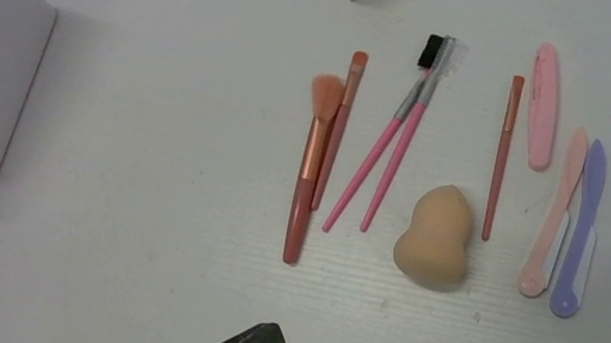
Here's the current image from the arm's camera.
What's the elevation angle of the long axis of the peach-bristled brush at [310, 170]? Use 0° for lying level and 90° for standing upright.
2 deg
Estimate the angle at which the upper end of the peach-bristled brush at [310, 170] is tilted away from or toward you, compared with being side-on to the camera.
away from me by 14 deg
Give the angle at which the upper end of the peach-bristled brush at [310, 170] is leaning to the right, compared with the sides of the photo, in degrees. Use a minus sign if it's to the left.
13
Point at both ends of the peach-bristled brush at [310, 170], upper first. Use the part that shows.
[332, 75] and [288, 263]
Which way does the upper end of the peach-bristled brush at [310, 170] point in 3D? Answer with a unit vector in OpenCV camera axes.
x=0.23, y=-0.94, z=0.23
